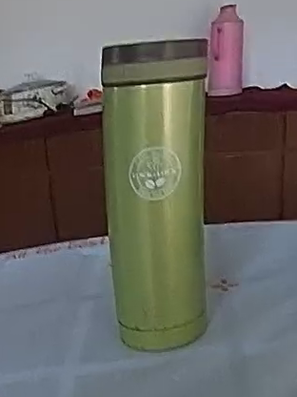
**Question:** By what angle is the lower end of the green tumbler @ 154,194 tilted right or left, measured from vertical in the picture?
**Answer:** Right by 1°.

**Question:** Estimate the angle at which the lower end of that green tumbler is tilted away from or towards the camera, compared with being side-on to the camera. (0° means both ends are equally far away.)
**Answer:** Away by 13°.

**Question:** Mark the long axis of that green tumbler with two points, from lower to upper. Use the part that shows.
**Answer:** 163,349 and 157,41

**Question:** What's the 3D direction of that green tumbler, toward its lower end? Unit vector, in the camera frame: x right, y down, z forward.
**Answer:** x=0.06, y=0.97, z=0.22

